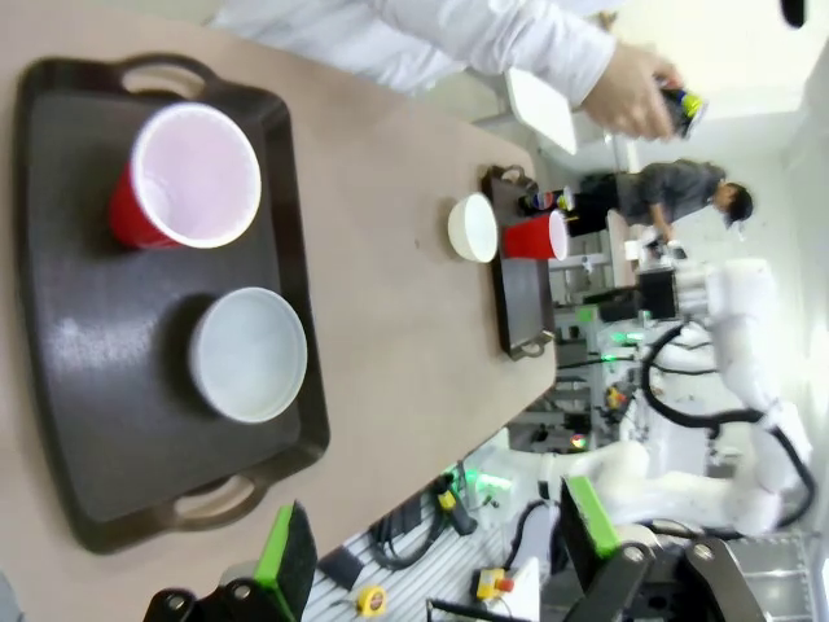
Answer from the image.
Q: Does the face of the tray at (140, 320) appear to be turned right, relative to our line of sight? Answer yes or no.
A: yes
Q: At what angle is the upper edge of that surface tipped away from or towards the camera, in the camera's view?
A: away from the camera by 3°
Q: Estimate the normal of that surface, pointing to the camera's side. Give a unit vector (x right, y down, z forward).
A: x=0.82, y=-0.06, z=-0.57
